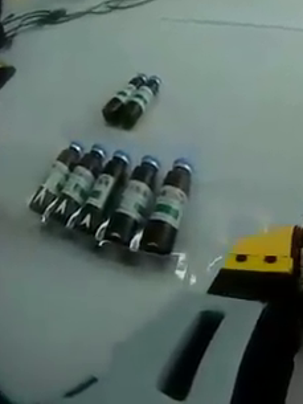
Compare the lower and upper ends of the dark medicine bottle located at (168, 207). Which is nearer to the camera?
the lower end
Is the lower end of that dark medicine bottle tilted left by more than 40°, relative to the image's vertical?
no
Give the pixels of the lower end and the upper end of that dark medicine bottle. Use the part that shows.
(153, 255) and (186, 160)
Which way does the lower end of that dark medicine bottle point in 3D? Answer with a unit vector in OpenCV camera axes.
x=-0.36, y=0.78, z=-0.52
